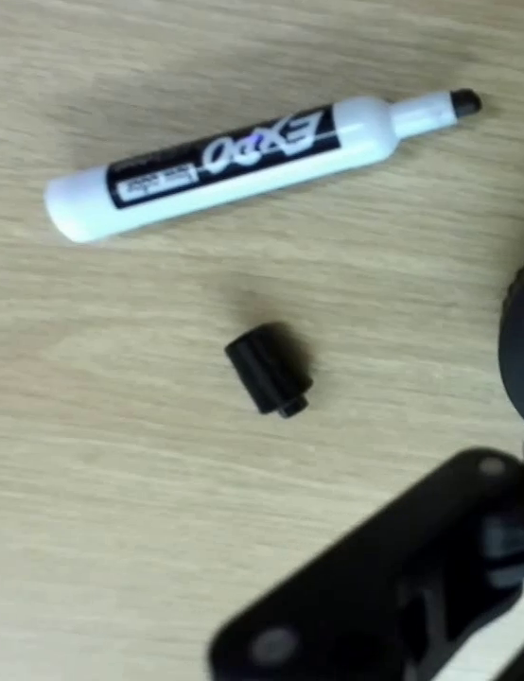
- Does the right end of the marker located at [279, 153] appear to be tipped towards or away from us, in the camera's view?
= towards
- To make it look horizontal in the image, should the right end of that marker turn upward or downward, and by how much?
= turn it down by 16°
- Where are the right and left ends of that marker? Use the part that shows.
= [479, 97] and [50, 217]
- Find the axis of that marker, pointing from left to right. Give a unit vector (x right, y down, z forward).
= (0.89, -0.24, -0.40)
